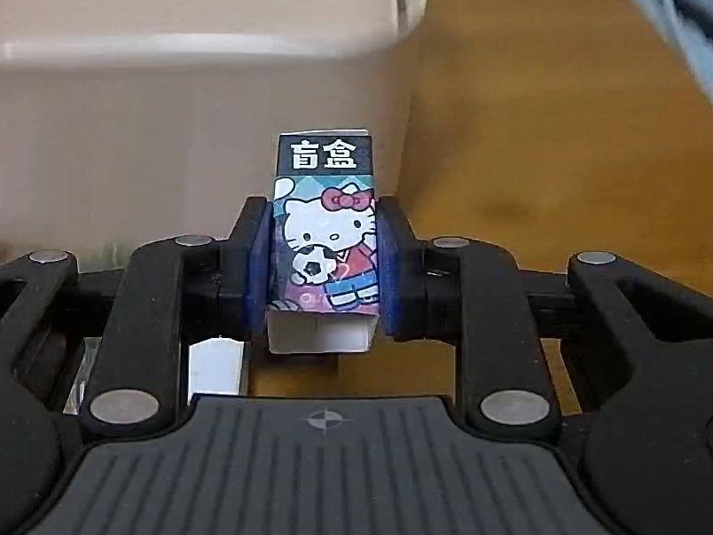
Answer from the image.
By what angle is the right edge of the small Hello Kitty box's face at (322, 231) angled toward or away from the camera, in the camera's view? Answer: away from the camera by 1 degree
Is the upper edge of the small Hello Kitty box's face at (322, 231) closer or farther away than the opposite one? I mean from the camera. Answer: farther away
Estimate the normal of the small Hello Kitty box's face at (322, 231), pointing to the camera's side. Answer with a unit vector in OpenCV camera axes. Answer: [0.06, -0.41, -0.91]
